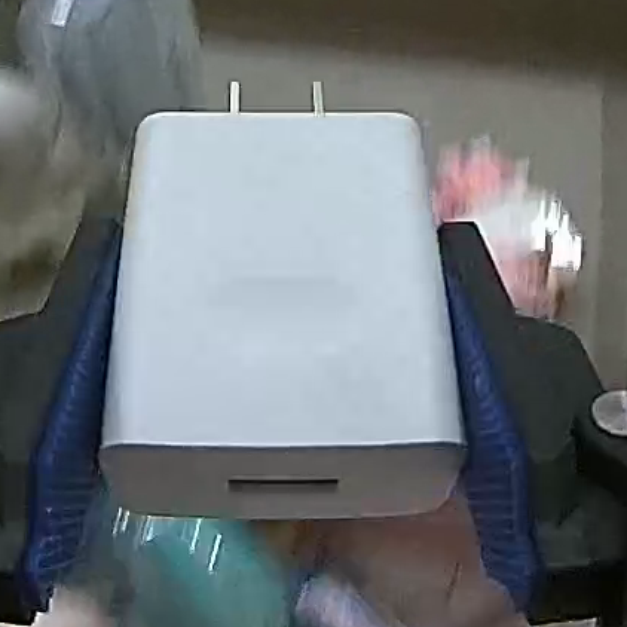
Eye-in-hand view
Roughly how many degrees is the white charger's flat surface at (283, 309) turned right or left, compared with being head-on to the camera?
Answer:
0 degrees
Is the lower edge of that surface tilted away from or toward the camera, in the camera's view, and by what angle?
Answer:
toward the camera by 32 degrees
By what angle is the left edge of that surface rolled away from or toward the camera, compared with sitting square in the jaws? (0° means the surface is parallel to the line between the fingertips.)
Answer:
away from the camera by 1 degree
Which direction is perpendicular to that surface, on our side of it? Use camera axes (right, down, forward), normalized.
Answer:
(0.02, -0.53, -0.85)
